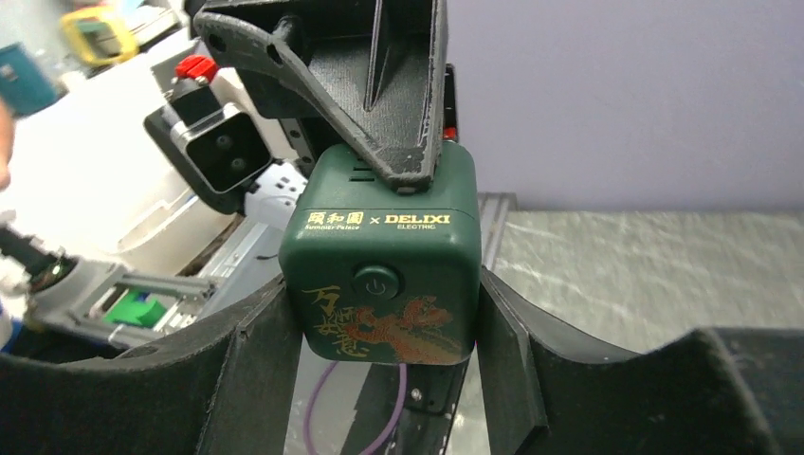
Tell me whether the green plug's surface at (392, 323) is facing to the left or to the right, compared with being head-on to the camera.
to the left
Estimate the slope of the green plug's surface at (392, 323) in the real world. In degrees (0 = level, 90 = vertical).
86°
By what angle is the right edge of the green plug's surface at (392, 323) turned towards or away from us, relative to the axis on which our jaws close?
4° towards us
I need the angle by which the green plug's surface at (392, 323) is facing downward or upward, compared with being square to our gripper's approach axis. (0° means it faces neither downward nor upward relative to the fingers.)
12° upward
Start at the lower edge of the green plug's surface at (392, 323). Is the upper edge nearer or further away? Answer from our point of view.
nearer
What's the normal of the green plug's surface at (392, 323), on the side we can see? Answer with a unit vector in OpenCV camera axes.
x=-0.09, y=0.62, z=-0.78
